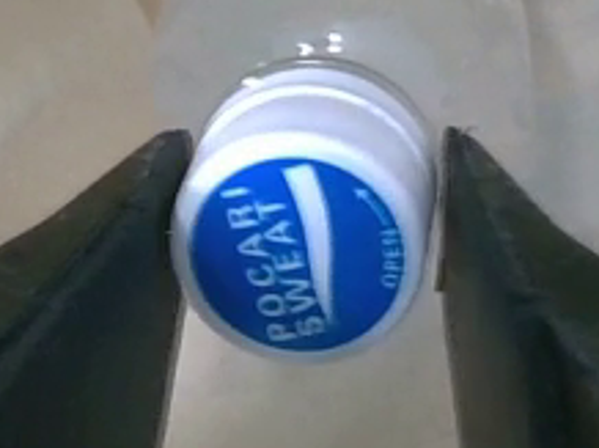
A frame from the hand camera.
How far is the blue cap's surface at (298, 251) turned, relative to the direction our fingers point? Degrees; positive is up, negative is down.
36
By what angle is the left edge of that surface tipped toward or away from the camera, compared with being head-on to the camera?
6 degrees away
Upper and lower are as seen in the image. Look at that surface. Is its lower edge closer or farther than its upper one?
farther
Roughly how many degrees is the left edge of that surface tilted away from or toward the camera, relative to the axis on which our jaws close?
2 degrees away
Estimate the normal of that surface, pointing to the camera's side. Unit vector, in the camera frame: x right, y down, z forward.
(-0.09, 0.42, -0.90)
